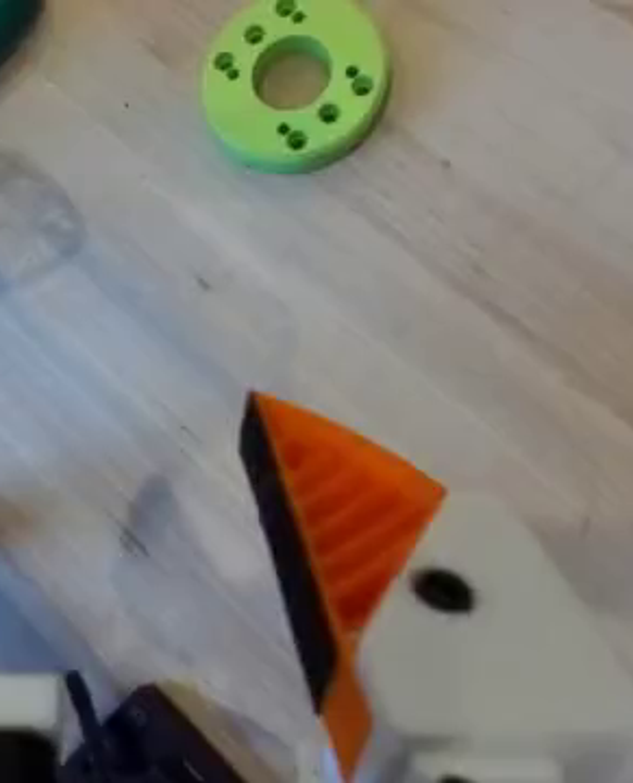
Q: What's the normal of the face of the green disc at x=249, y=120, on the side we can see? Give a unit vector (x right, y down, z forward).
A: (-0.05, -0.05, -1.00)
